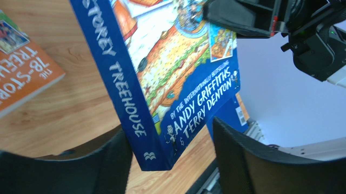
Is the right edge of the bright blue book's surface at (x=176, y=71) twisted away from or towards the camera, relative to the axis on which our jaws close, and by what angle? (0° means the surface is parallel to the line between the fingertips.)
away by 47°

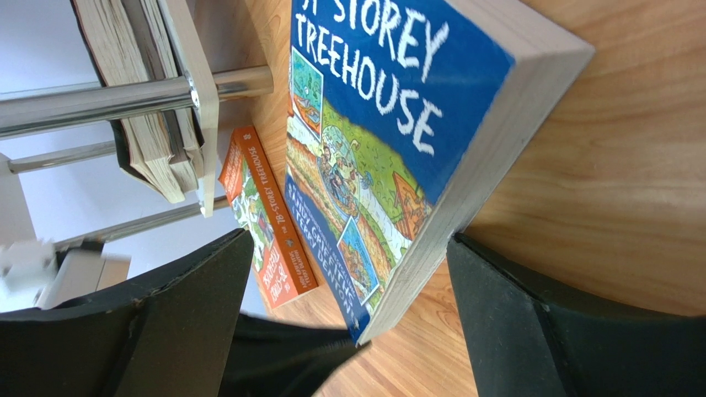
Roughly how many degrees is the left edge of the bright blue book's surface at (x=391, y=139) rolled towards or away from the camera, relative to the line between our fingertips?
away by 58°

